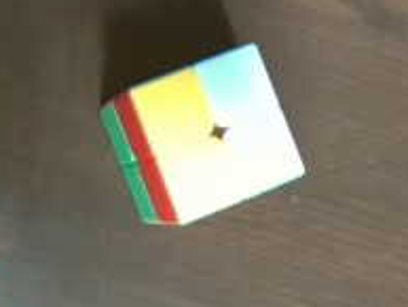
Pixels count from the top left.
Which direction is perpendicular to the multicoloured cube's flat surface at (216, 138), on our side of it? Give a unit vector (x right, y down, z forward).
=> [0.33, -0.07, -0.94]
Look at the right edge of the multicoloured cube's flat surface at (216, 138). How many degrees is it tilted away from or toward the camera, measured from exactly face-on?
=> Away from the camera by 20 degrees
